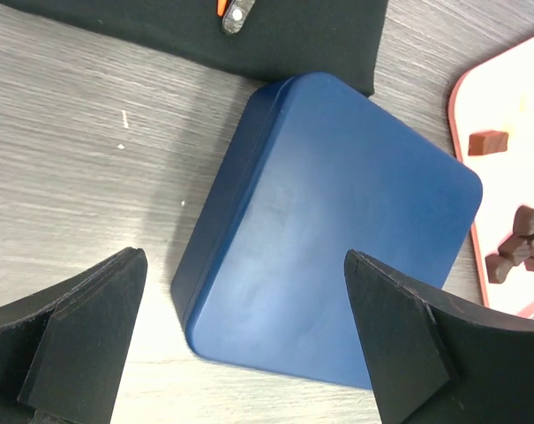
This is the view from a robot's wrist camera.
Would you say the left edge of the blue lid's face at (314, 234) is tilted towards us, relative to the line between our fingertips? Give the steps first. Normal (right, down, forward): [0.39, 0.20, -0.90]
Line between the fingertips: [1.00, 0.00, 0.05]
Result: yes
